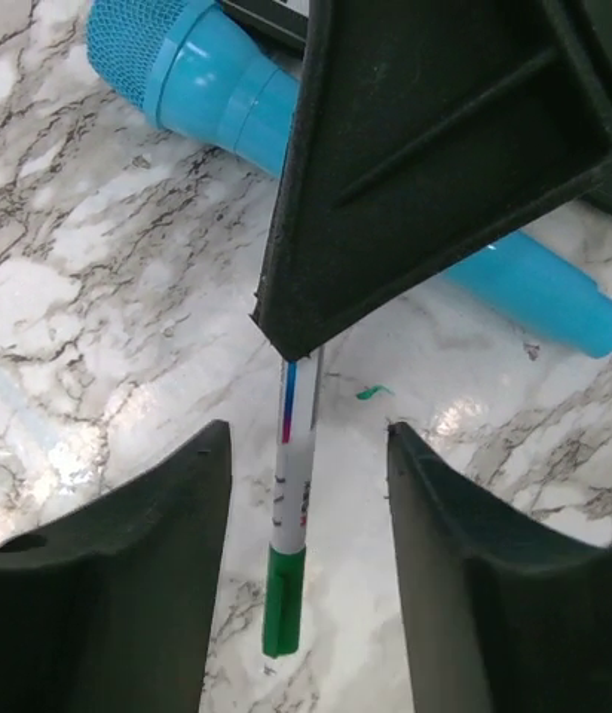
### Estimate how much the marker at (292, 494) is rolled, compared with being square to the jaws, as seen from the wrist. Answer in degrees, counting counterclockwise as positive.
-7

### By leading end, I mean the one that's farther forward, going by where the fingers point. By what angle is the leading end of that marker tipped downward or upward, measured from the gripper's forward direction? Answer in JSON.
{"direction": "up", "degrees": 65}

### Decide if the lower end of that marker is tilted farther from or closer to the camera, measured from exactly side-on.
farther

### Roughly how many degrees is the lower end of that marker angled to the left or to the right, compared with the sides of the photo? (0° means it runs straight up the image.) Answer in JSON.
{"direction": "left", "degrees": 5}

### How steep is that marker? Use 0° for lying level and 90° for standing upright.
30°

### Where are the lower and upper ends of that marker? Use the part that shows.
(278, 657) and (304, 346)

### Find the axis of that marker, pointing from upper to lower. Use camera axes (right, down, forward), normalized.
[-0.08, 0.91, 0.42]

